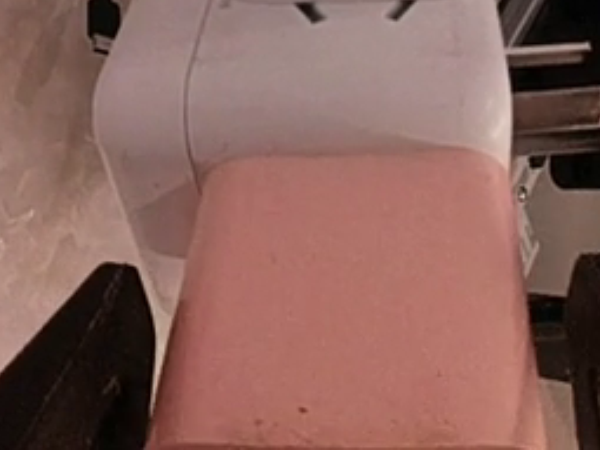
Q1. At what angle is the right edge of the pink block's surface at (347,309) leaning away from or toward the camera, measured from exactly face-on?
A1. toward by 4 deg

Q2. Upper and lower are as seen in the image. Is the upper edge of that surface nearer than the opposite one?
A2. no

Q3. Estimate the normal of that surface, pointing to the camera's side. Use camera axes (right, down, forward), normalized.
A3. [-0.09, -0.63, -0.77]

